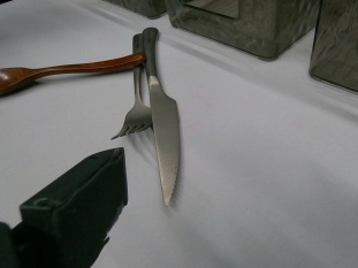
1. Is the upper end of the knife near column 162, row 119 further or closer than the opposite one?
further
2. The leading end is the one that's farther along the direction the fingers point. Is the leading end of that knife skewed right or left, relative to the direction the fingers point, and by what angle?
18° left
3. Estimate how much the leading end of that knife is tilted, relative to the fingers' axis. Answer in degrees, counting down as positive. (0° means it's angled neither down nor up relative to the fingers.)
-30
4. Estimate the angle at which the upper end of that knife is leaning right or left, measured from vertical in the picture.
11° left
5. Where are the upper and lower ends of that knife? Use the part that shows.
column 145, row 28 and column 177, row 203
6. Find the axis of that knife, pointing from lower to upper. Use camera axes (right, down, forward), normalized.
x=-0.17, y=-0.71, z=0.68
